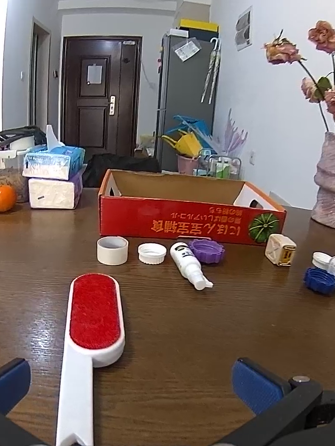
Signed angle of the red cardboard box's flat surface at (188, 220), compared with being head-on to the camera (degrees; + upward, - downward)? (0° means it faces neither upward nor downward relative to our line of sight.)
-24
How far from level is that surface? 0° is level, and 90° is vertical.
88°
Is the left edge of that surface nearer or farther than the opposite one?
Nearer
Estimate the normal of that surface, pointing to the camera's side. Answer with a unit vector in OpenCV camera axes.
(0.10, 0.40, -0.91)
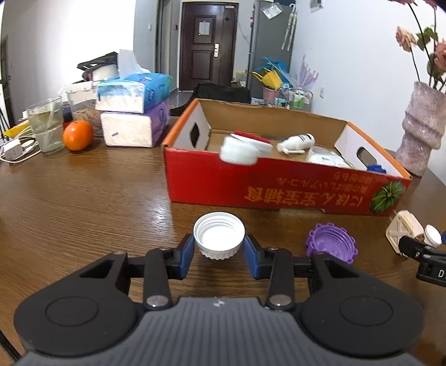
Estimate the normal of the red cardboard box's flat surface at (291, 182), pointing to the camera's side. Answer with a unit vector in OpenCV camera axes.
(-0.04, 0.62, -0.78)
